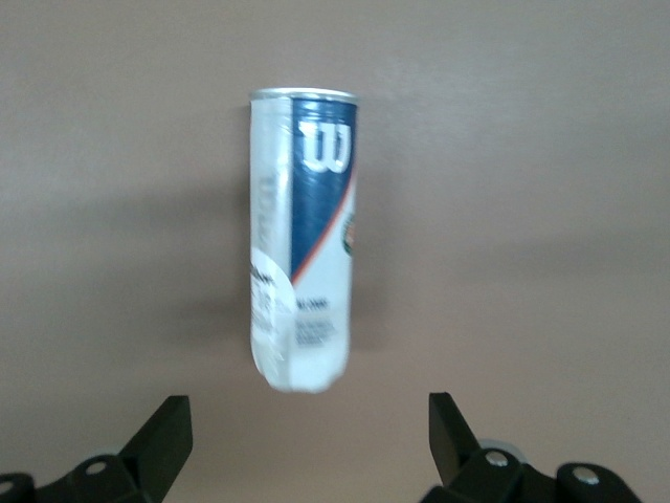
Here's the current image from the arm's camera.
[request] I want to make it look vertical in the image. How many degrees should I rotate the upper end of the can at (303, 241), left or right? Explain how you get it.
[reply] Ends: upper (302, 88); lower (304, 392)
Result: 0°.
